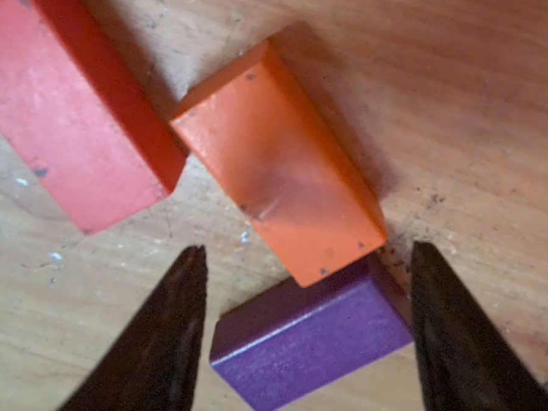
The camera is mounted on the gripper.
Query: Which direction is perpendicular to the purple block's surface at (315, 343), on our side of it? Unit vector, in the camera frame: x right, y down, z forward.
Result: [-0.09, 0.63, -0.77]
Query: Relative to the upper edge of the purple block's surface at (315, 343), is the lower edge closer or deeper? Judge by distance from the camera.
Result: deeper
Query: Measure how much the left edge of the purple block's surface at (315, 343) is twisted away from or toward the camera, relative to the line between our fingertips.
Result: 0 degrees
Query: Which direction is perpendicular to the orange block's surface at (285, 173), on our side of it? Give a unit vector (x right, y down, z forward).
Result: [-0.07, 0.64, -0.77]
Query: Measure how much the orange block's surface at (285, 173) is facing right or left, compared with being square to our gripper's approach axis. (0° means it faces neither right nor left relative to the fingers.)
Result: 1 degree right
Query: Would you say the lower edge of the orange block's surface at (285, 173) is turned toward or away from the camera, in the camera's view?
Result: away from the camera
